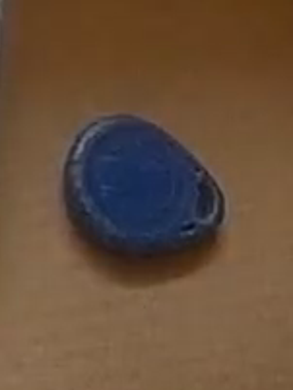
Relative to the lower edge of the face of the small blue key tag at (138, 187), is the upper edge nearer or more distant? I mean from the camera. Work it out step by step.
Normal (right, down, forward): [0.45, -0.38, -0.81]
Result: more distant
